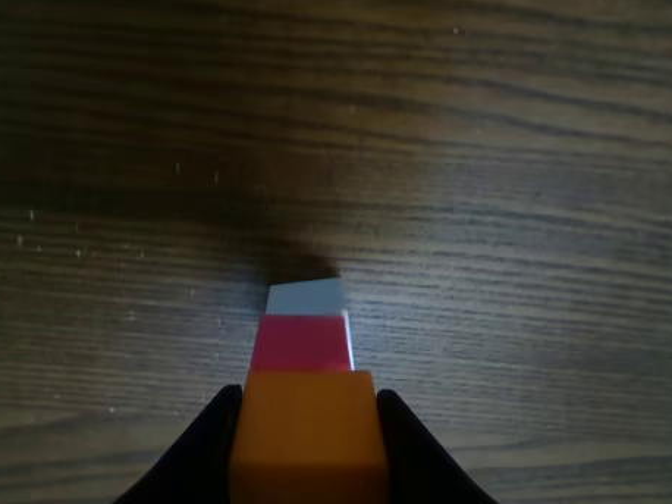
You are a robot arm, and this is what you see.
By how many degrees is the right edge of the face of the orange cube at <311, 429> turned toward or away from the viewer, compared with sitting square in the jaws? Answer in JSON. {"direction": "away", "degrees": 2}
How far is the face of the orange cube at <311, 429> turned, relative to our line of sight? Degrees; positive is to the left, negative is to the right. -3
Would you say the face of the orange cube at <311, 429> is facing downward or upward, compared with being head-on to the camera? up
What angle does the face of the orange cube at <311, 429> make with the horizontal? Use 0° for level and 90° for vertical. 84 degrees
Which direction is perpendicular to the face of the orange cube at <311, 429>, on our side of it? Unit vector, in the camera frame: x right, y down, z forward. x=0.06, y=-0.92, z=-0.39
